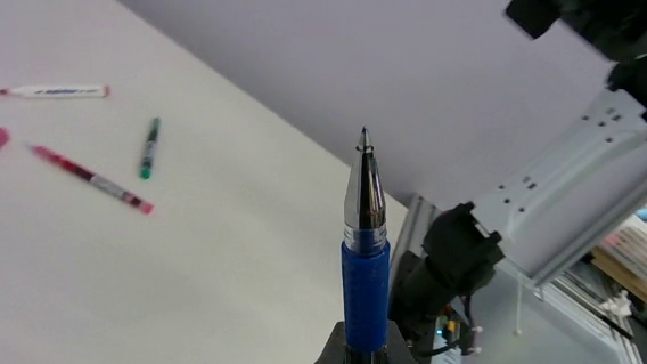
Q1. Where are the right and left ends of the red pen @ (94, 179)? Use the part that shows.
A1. (151, 210) and (28, 144)

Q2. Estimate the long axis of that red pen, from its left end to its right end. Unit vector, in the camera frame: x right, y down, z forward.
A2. x=0.86, y=0.51, z=0.05

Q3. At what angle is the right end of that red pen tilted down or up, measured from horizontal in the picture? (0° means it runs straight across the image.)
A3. 28° down

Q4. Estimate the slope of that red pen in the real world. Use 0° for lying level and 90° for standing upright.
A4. 1°

